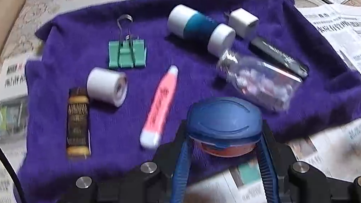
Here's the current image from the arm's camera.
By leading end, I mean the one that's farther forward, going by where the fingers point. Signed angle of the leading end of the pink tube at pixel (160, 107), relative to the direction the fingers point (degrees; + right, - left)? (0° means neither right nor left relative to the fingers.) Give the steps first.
Ends: upper (174, 66); lower (148, 149)
Axis, lower to upper (right, down, forward): x=0.22, y=-0.82, z=0.53
Fingers: x=0.17, y=-0.40, z=0.90
Result: 7
